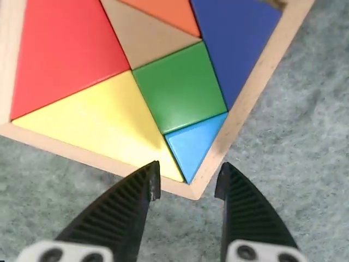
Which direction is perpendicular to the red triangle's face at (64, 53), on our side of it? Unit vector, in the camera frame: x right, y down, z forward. (-0.03, 0.43, -0.90)
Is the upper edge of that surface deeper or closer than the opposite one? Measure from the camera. Closer.
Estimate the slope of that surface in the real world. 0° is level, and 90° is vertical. 1°.
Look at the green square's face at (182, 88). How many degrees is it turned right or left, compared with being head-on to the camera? 0°.
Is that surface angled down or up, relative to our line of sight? Down.
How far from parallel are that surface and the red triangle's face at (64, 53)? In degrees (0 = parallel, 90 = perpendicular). 0°.
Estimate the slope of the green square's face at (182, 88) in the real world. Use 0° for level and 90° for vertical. 2°.
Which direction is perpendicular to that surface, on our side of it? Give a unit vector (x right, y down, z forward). (-0.03, 0.43, -0.90)
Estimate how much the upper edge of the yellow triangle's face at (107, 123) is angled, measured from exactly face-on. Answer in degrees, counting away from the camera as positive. -25
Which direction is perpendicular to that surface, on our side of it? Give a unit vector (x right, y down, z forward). (-0.03, 0.44, -0.90)
